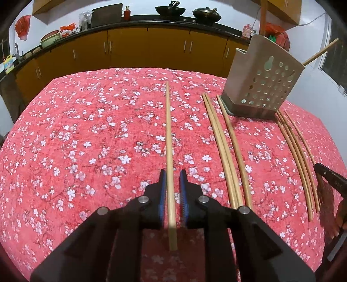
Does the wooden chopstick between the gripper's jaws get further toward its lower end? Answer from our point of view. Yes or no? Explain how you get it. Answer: Ends: lower x=173, y=250; upper x=167, y=81
Axis, upper to lower (right, down, forward): x=0.05, y=0.76, z=-0.65
Result: No
